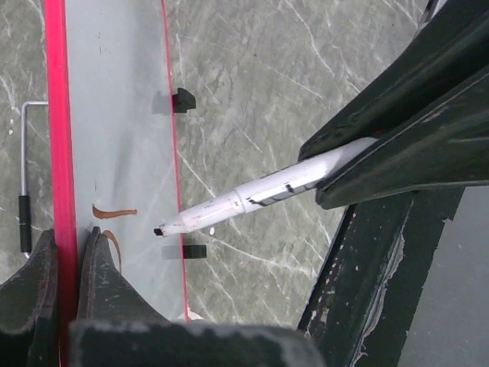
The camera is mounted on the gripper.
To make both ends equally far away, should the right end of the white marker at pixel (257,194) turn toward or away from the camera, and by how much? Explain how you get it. Ends: right (377,143); left (156,236)
Axis, left to right (right, down, forward): [0.90, -0.40, 0.15]
Result: Turn it toward the camera by 10°
